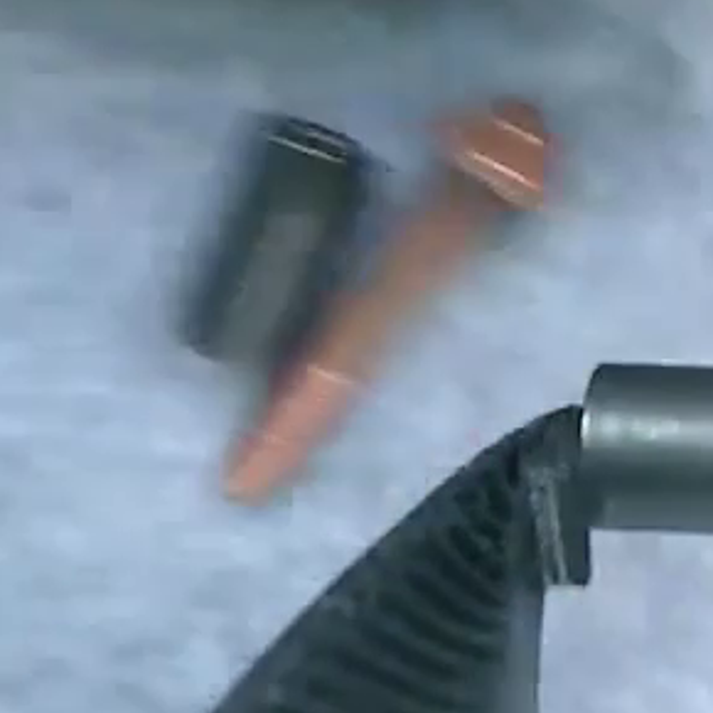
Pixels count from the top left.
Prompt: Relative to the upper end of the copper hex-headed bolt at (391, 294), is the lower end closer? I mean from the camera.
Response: No.

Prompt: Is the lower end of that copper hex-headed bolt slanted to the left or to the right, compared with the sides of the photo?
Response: Left.

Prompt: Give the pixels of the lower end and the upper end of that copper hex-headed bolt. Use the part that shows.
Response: (231, 497) and (536, 110)

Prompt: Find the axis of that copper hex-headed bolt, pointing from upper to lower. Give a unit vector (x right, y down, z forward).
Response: x=-0.51, y=0.71, z=0.49

